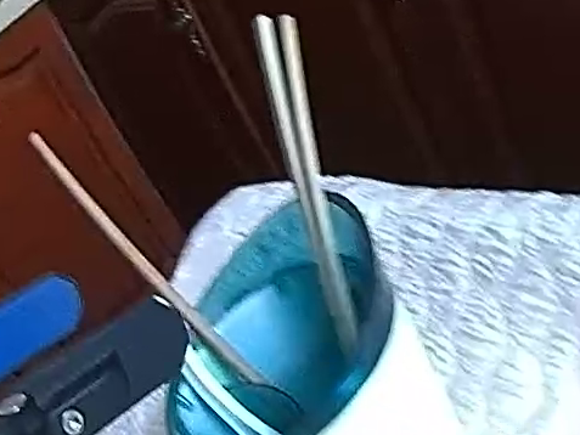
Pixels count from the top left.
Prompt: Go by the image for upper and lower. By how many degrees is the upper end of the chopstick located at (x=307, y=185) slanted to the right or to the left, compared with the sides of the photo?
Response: 13 degrees to the left

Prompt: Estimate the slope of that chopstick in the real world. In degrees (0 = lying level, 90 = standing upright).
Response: 59 degrees

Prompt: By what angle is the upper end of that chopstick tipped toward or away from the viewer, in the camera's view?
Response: 0 degrees

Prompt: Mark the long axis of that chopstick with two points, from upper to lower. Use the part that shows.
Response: (x=272, y=11) and (x=354, y=356)

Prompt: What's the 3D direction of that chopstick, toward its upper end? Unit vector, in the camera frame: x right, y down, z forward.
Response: (-0.26, -0.96, -0.03)

